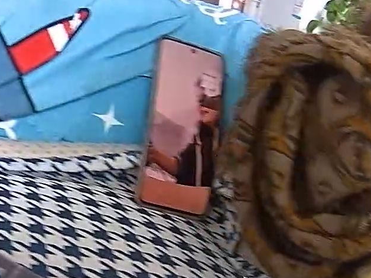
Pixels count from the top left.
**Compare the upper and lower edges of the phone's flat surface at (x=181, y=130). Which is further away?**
the upper edge

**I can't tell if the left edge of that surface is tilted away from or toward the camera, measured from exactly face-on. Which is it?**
toward the camera

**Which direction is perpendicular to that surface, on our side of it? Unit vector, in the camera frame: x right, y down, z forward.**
(0.40, -0.14, -0.90)

